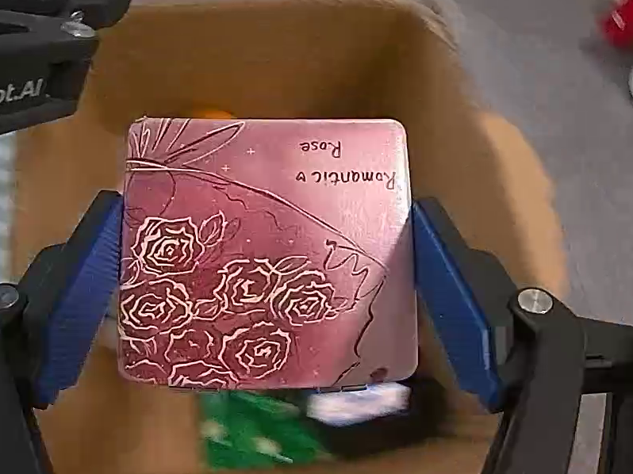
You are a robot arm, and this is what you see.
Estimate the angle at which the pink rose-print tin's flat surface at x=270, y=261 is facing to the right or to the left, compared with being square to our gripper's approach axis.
to the right by 1 degree
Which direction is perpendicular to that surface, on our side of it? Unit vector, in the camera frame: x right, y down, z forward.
[0.12, -0.03, -0.99]
